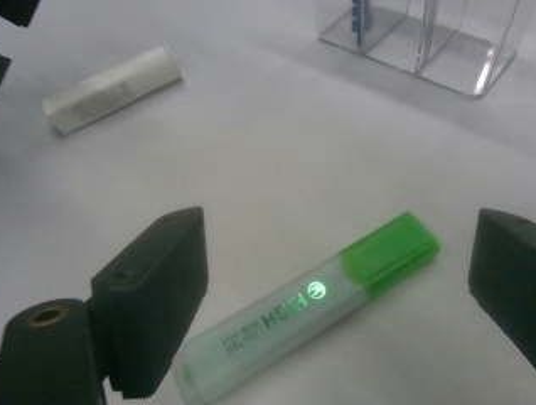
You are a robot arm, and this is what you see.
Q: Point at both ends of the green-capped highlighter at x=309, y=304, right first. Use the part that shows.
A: x=428, y=228 and x=179, y=387
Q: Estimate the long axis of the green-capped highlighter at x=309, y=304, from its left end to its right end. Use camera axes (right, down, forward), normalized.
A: [0.87, -0.48, 0.14]
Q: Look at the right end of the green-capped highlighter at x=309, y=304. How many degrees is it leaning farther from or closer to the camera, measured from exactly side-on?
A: 7° farther
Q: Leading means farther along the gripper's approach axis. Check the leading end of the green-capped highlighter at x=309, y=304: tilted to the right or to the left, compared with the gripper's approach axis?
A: right
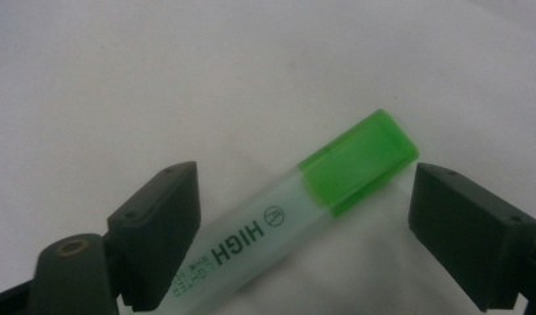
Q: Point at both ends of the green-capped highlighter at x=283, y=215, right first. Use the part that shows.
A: x=399, y=128 and x=154, y=311
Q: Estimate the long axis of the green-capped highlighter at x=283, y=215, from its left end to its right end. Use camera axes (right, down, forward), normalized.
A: [0.81, -0.58, 0.07]
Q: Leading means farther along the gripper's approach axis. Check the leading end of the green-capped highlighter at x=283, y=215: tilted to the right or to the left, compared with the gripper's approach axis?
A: right
